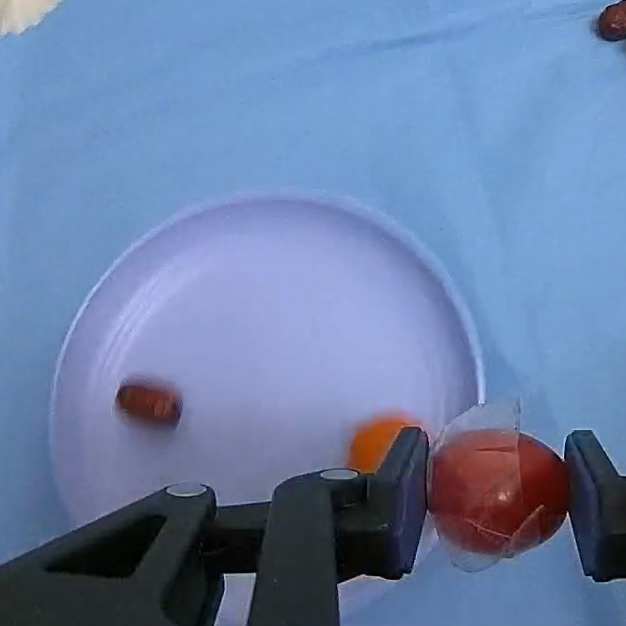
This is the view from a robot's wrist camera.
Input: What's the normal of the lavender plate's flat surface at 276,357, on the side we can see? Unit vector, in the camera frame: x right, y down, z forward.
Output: (-0.20, -0.33, -0.92)
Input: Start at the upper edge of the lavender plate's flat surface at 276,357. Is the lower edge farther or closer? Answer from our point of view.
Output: Closer.
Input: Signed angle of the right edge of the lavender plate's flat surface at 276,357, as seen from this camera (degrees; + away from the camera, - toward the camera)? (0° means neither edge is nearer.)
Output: -15
